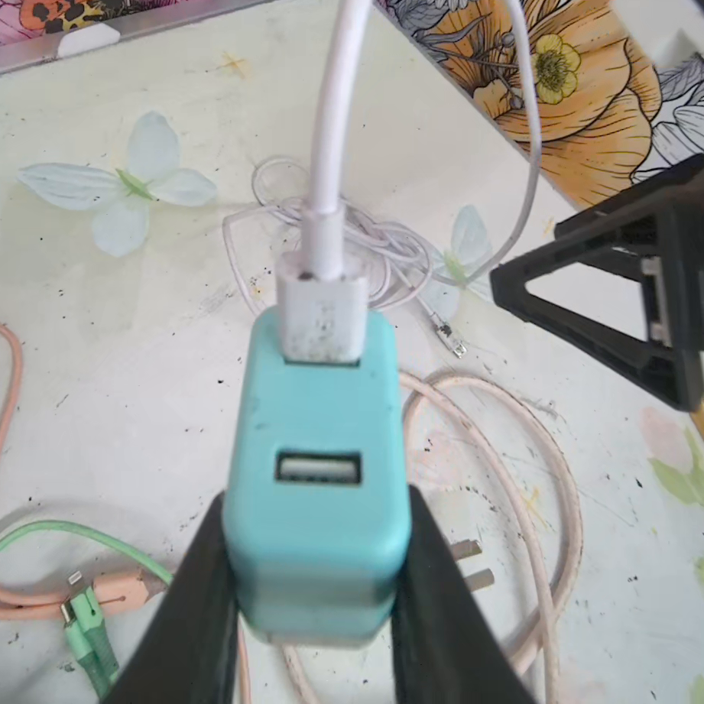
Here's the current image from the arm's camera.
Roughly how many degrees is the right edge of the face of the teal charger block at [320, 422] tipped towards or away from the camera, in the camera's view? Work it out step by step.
Normal (right, down, forward): (0.06, -0.49, -0.87)
Result: 1° away from the camera.
